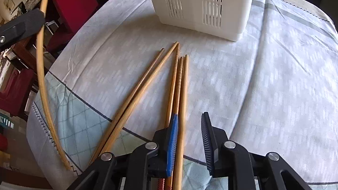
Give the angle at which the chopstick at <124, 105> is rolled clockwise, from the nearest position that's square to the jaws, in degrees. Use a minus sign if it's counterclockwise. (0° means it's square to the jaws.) 34
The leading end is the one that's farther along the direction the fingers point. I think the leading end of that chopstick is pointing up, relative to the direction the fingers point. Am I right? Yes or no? yes
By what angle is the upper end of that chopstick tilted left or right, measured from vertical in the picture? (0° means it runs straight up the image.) right by 32 deg
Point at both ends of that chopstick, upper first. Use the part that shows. <164, 48> and <90, 165>
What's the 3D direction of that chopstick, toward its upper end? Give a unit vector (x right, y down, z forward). (0.51, -0.83, 0.24)
